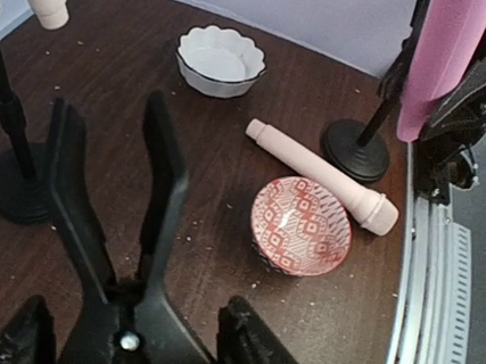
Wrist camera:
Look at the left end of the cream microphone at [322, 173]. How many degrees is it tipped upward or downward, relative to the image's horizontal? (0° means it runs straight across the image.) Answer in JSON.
{"direction": "up", "degrees": 36}

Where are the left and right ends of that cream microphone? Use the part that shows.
[249, 123] and [393, 226]

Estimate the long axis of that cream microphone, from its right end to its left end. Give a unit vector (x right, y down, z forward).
[-0.77, -0.59, 0.23]

